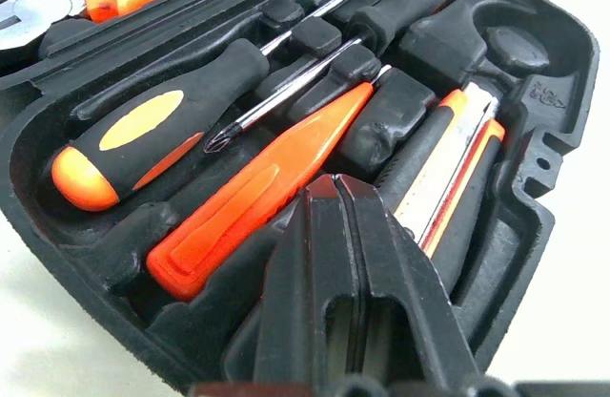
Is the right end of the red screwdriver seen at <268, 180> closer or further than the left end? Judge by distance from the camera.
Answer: further
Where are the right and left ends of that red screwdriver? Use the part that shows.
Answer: <370, 82> and <159, 284>
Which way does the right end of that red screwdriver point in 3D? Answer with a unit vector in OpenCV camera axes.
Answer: x=0.61, y=-0.65, z=0.45
